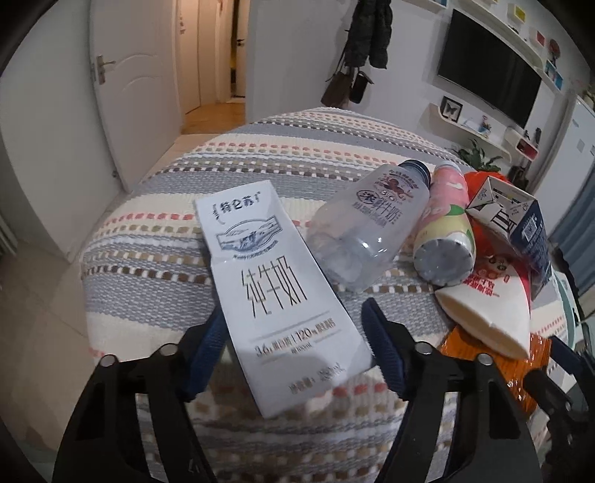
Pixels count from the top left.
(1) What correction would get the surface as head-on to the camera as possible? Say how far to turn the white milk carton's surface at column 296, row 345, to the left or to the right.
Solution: turn it 2 deg to the left
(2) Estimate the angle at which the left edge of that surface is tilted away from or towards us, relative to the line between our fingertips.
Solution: 1 deg towards us
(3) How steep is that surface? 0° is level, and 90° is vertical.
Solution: 9 deg
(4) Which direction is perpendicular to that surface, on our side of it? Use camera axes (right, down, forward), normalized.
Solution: [0.04, -0.49, -0.87]
